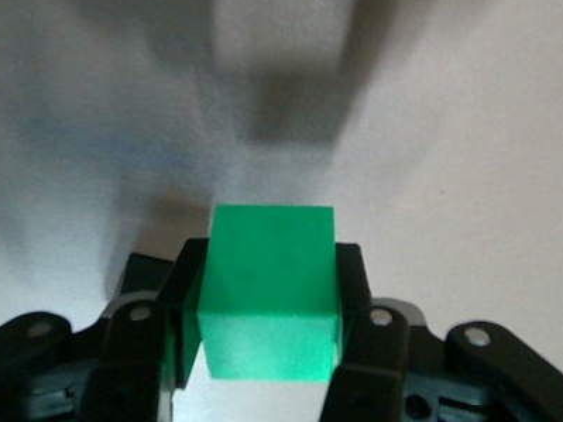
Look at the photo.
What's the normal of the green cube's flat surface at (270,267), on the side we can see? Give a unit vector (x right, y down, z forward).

(0.02, -0.59, -0.81)

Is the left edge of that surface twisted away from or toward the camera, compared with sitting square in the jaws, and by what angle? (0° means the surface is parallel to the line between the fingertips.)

4 deg toward

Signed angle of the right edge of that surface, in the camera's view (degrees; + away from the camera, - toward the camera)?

1

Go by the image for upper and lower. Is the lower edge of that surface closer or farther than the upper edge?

Closer

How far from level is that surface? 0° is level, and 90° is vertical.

87 deg

